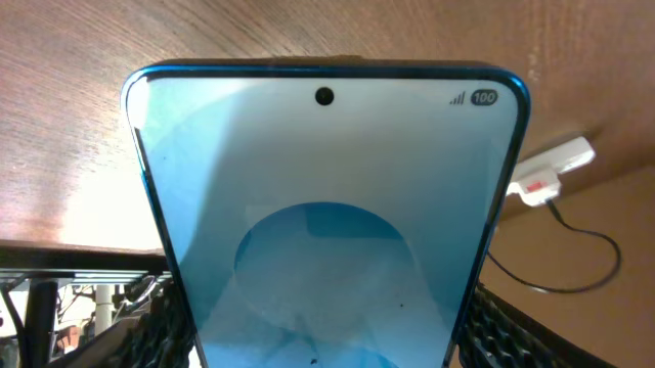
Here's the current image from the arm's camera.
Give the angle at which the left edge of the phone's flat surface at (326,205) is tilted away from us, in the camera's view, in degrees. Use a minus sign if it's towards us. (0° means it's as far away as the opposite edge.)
1
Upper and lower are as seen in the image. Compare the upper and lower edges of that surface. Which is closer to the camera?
Upper.
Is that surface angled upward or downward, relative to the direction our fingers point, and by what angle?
Down by 2 degrees.
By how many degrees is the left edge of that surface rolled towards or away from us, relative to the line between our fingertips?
Away by 1 degree.
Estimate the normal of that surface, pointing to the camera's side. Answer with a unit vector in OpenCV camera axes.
[-0.02, 0.47, -0.88]
